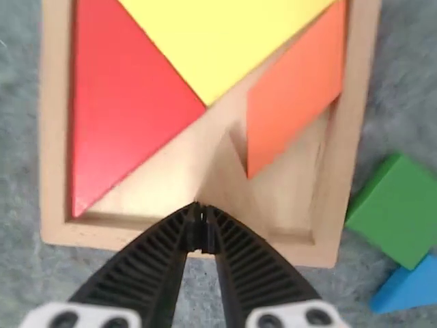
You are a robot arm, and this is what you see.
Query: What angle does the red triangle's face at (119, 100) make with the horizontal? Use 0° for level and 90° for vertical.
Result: 0°
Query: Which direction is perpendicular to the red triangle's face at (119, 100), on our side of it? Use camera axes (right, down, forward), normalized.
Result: x=-0.01, y=0.14, z=-0.99
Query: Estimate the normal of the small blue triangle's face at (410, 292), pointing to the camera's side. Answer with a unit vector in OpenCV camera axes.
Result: x=0.01, y=0.18, z=-0.98
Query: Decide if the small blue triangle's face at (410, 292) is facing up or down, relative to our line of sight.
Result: down
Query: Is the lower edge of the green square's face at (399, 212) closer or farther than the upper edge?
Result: farther
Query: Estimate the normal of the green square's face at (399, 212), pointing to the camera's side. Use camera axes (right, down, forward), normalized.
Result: x=-0.03, y=0.13, z=-0.99
